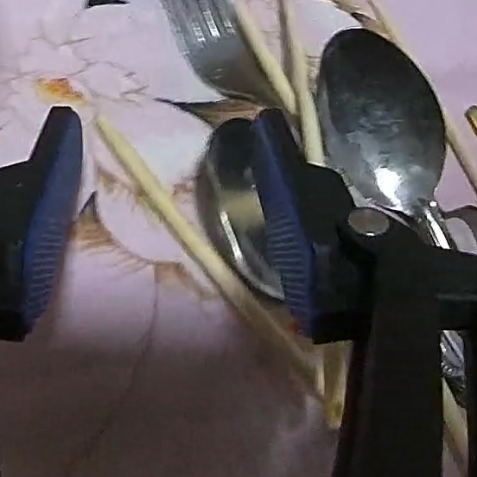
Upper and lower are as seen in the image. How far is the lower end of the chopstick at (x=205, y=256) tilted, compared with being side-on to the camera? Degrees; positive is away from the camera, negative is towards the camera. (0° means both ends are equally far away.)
-1
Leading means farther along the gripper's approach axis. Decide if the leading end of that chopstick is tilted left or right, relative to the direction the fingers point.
left
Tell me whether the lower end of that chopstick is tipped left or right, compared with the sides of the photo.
right
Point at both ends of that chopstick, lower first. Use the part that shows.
(x=321, y=385) and (x=97, y=118)
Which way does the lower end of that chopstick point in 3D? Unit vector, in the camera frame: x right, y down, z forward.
[0.64, 0.77, 0.00]
